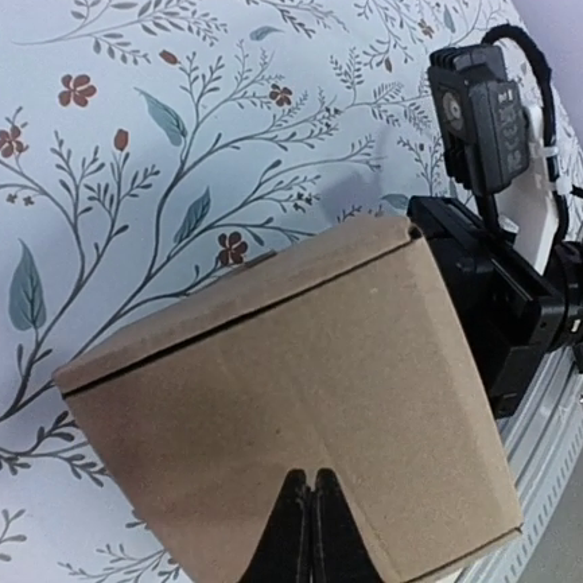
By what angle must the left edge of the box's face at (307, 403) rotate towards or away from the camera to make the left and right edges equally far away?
turn it away from the camera by 2 deg
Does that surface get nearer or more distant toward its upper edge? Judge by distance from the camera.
nearer
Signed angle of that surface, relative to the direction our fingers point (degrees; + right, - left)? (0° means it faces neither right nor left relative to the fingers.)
3
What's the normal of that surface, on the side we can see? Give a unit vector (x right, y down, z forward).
x=0.00, y=0.17, z=-0.99
